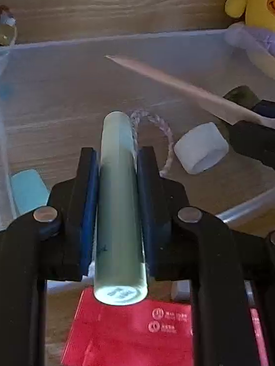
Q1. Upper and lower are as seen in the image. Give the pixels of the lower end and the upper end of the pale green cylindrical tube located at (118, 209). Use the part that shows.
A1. (119, 305) and (118, 111)

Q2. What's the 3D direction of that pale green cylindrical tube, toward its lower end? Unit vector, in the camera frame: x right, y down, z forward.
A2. (0.05, 0.74, -0.67)

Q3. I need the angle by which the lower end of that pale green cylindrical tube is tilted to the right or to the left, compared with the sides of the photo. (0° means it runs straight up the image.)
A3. 0 degrees

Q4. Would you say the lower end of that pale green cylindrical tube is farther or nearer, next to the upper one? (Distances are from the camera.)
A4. Nearer

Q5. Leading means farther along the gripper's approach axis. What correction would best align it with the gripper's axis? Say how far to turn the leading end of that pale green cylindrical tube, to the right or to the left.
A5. 0 degrees

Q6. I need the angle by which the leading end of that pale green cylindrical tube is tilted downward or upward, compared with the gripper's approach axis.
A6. 13 degrees up

